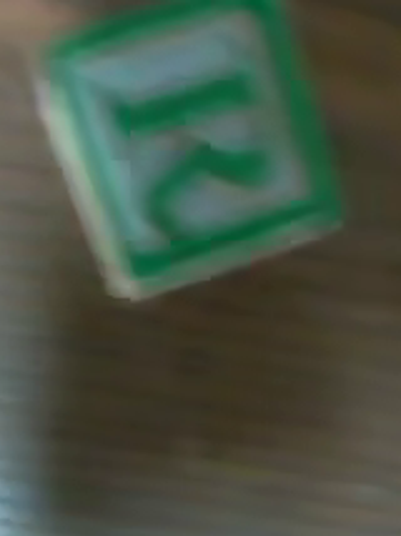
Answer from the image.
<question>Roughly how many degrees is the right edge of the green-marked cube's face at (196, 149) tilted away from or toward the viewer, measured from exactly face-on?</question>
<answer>4 degrees away</answer>
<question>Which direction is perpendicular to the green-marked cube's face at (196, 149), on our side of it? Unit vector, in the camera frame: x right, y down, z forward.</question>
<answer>x=0.07, y=-0.06, z=-1.00</answer>
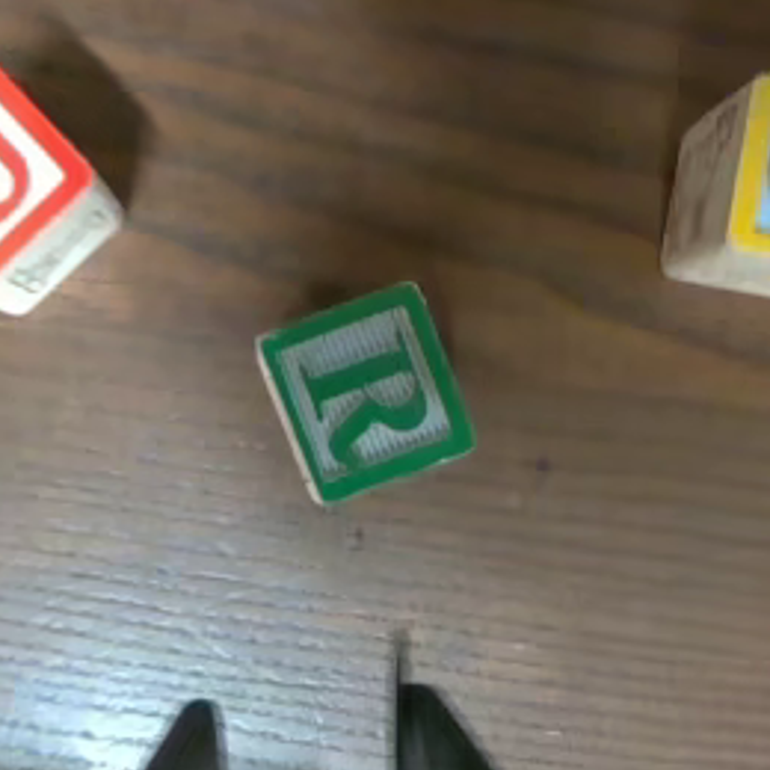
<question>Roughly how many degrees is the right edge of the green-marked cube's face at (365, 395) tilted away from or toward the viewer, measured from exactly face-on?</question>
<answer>4 degrees away</answer>
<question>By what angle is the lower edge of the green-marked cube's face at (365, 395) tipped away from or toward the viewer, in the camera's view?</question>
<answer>2 degrees toward</answer>
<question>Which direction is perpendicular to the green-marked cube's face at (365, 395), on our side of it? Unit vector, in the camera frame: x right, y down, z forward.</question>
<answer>x=0.08, y=-0.04, z=-1.00</answer>
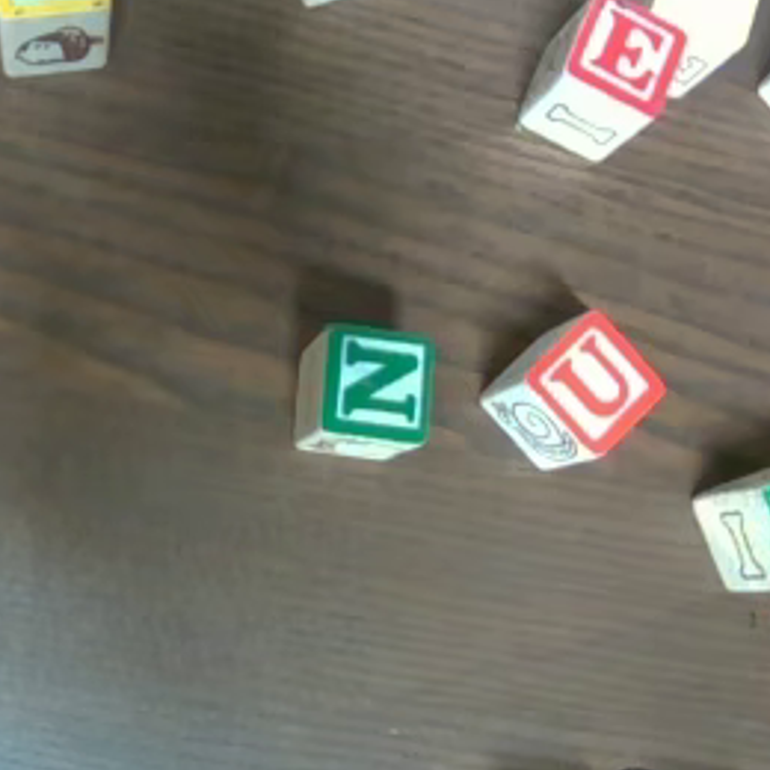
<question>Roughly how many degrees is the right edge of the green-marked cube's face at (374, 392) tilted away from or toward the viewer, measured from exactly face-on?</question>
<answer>17 degrees away</answer>
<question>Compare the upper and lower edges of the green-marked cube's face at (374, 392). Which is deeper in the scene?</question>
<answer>upper</answer>
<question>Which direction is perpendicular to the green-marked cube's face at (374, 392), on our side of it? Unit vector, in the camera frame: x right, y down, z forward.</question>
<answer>x=0.29, y=-0.20, z=-0.94</answer>
